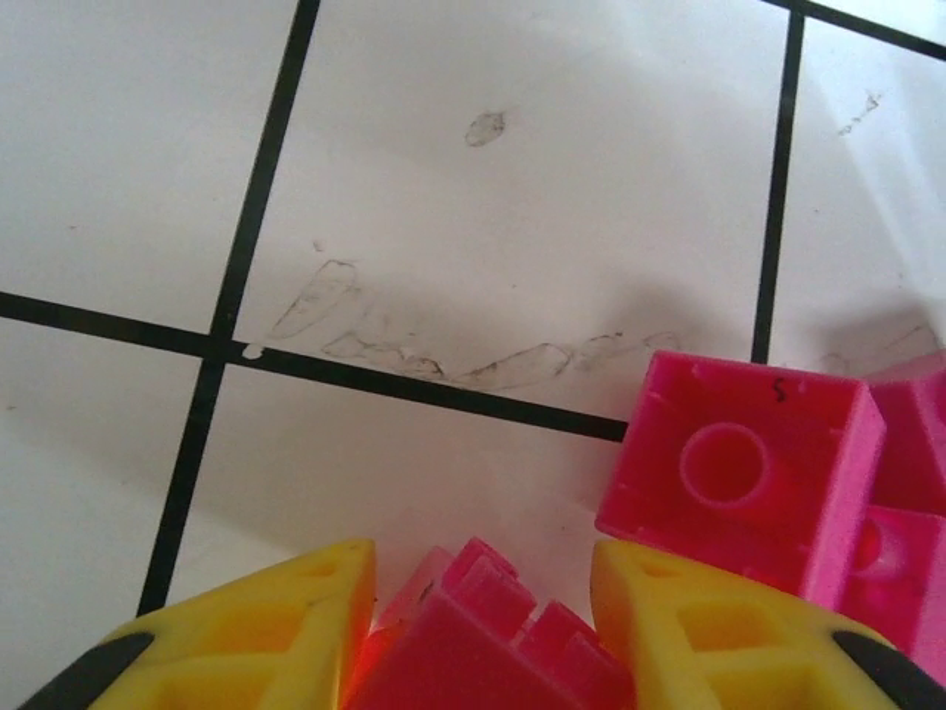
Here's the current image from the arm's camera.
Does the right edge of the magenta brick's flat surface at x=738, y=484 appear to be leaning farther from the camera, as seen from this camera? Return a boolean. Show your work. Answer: Normal (right, down, forward): (-0.71, -0.32, -0.63)
Result: false
